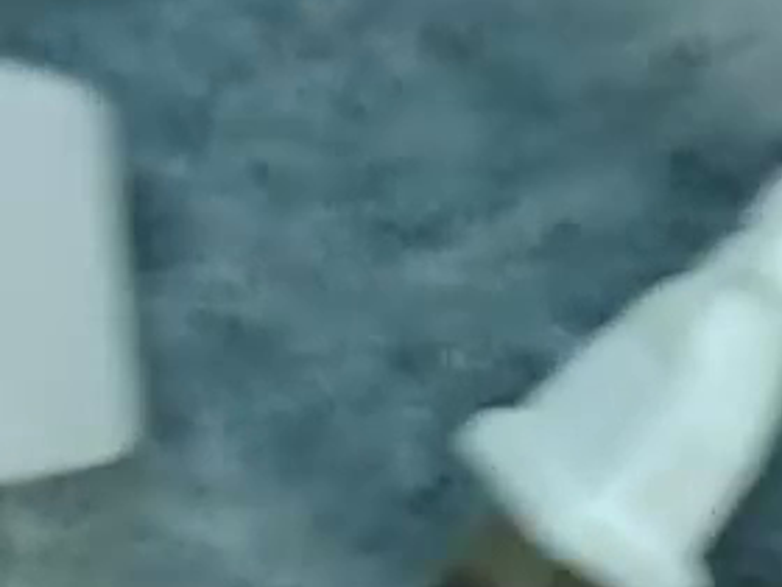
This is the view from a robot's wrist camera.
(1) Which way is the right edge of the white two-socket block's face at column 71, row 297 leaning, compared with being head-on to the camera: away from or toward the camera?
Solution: Away from the camera
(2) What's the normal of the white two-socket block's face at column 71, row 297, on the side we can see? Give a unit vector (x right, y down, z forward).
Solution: x=0.92, y=0.04, z=-0.40
